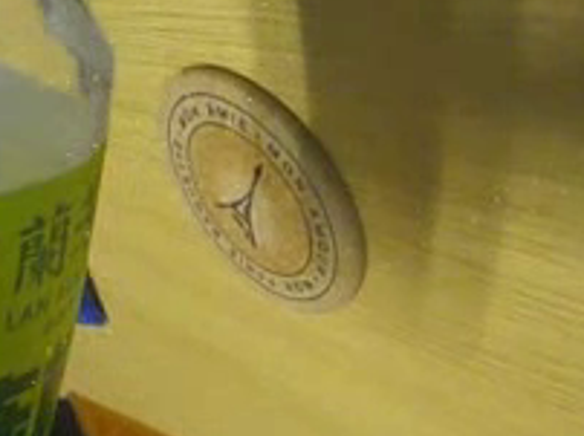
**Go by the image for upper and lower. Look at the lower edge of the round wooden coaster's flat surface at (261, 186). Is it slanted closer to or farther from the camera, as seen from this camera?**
farther

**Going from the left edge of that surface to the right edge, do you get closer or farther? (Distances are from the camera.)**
closer

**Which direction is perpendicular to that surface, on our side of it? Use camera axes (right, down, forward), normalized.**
(-0.69, 0.55, -0.48)

